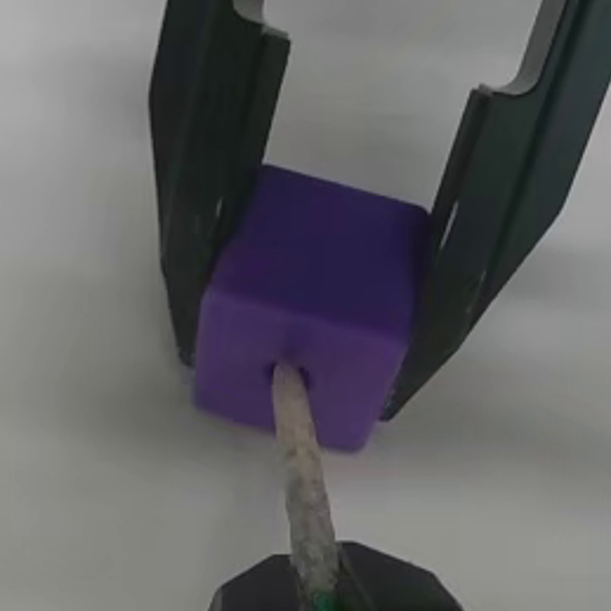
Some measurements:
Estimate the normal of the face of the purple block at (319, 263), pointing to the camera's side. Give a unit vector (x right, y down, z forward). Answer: x=0.13, y=-0.60, z=-0.79
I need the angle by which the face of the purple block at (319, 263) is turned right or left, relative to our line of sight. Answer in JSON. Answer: {"direction": "right", "degrees": 10}
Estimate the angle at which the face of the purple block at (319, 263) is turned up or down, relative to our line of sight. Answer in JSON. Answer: {"direction": "up", "degrees": 40}
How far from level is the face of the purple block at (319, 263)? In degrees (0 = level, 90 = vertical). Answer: 3°
